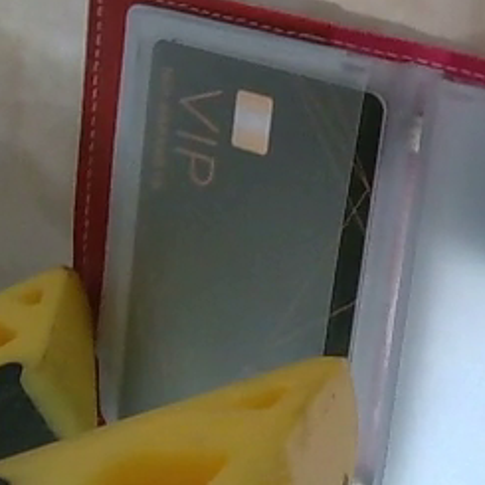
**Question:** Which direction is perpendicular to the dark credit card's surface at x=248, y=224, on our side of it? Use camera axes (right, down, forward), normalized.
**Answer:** x=-0.63, y=0.25, z=-0.73

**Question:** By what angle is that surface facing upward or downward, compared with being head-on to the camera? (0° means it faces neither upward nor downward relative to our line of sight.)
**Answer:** Down by 17 degrees

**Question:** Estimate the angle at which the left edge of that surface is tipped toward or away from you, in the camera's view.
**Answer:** Away by 40 degrees

